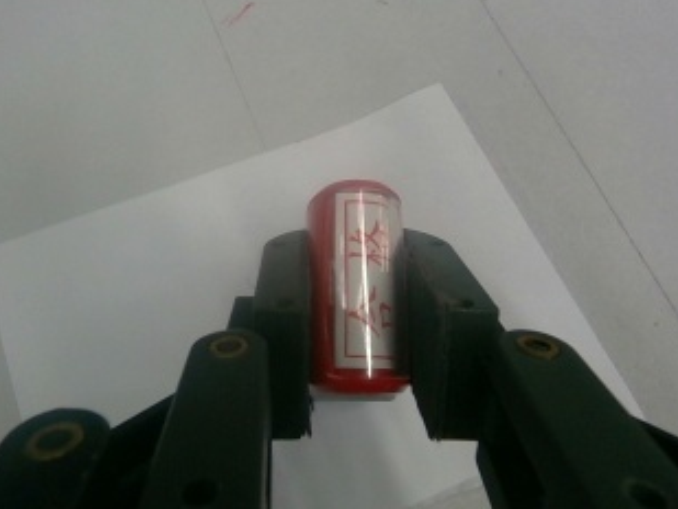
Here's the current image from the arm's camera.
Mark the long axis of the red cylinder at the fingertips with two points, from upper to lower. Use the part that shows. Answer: (354, 181) and (356, 393)
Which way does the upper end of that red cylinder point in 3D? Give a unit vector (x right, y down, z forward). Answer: (0.01, -0.94, 0.34)
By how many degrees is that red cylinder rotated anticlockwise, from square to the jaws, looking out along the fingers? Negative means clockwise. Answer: -2
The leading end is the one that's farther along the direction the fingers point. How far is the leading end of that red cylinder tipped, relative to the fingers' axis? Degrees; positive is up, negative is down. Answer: 51
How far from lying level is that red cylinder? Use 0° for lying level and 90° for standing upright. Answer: 3 degrees
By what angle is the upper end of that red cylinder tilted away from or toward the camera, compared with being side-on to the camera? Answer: 17 degrees away
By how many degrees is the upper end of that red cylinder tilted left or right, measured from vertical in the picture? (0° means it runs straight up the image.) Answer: 0 degrees
